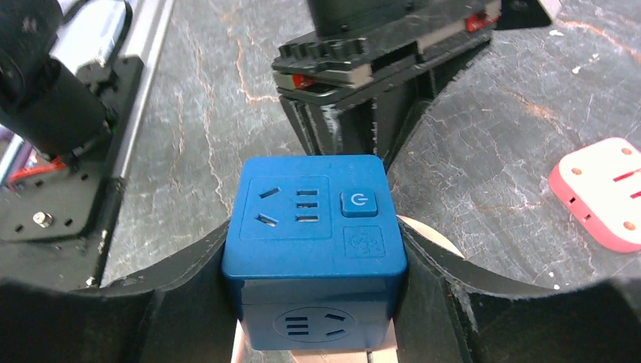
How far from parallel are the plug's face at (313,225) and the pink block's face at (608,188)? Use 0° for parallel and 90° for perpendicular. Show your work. Normal (right, down, forward): x=0.01, y=-0.64, z=-0.77
Other normal: x=-0.14, y=-0.50, z=-0.85
Result: 13 deg
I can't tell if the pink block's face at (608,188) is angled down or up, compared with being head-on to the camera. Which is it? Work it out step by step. Normal (right, down, forward): x=-0.14, y=-0.50, z=-0.85
Result: up
